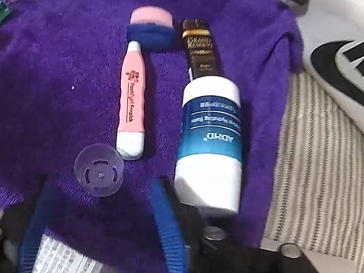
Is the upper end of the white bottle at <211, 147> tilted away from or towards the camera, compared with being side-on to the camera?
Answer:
away
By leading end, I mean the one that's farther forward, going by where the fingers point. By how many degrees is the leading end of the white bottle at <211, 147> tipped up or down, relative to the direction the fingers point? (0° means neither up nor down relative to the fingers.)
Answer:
up by 46°
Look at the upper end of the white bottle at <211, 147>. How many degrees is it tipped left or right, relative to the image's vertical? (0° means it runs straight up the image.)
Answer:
right by 1°
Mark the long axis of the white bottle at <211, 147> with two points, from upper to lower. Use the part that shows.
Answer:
<209, 75> and <207, 218>
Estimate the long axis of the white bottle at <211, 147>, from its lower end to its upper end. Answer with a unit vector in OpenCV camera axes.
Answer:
[0.05, -0.90, 0.44]
